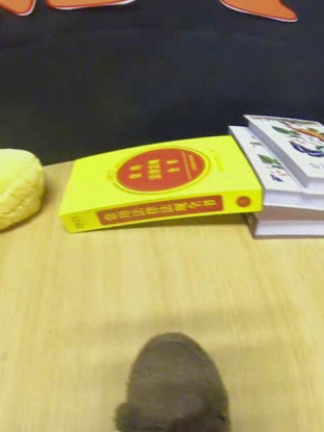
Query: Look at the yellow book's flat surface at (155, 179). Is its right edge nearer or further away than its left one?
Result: nearer
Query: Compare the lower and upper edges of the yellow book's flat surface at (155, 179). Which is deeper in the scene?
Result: upper
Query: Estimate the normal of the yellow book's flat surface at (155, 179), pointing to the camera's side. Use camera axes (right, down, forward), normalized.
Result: (-0.20, -0.76, -0.62)
